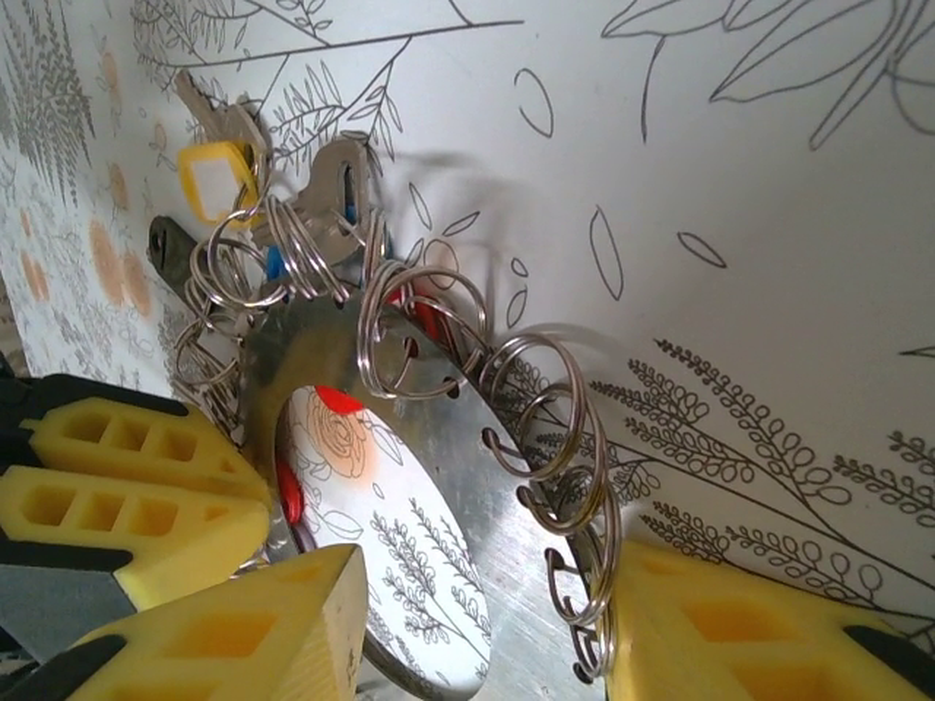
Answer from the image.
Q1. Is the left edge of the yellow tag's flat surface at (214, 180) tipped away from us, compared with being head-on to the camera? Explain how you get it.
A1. Normal (right, down, forward): (-0.67, 0.41, -0.62)
Result: Yes.

